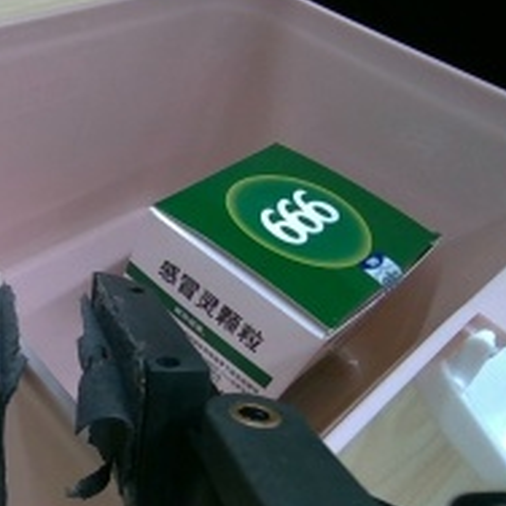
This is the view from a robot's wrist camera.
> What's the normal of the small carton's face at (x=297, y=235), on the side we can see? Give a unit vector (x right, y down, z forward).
[0.37, -0.70, -0.61]
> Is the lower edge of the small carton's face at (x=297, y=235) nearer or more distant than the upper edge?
Nearer
